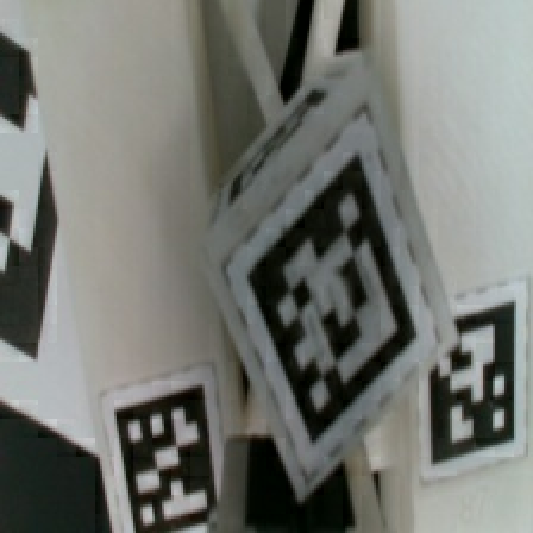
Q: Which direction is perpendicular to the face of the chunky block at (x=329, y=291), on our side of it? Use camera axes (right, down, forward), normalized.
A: [0.03, 0.24, -0.97]
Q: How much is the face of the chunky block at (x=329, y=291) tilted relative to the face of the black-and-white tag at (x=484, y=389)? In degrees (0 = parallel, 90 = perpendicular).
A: 1°
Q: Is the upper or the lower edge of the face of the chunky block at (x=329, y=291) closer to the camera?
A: upper
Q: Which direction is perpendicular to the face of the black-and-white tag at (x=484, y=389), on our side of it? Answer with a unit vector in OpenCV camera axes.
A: [0.00, 0.24, -0.97]
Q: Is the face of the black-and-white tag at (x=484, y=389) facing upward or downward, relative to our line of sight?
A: down
